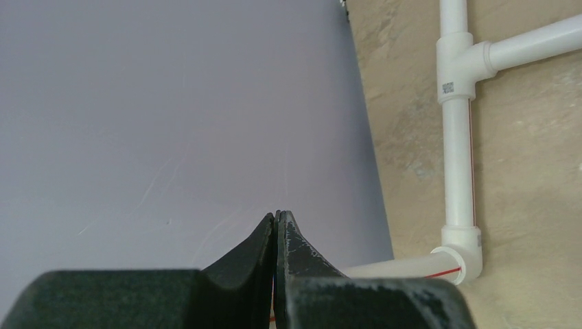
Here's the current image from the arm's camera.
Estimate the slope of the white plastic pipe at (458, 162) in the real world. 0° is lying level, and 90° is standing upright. 2°
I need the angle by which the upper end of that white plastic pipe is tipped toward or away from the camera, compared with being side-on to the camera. Away by 6°
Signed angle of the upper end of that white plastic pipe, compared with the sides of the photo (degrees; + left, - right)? 1
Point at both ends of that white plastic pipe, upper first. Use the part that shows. (456, 98) and (459, 226)
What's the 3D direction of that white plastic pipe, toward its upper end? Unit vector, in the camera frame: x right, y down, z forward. [0.02, -1.00, 0.09]
